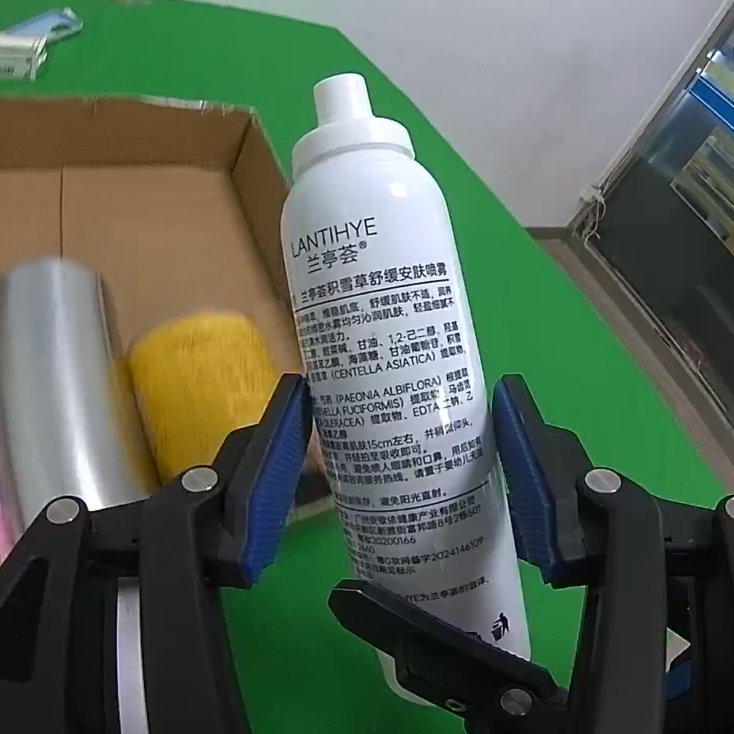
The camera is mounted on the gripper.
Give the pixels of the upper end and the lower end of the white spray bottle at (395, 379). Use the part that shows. (330, 75) and (468, 675)
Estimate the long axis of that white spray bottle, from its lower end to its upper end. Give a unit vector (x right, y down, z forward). (-0.22, -0.97, -0.10)
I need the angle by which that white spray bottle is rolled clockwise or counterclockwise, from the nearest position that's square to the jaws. CCW by 14°
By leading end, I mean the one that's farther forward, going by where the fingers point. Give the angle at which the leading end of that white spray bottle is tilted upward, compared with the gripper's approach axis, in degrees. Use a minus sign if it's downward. 68
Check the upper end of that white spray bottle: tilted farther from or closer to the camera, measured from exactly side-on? closer
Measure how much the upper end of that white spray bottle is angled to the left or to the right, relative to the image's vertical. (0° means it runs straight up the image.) left by 13°
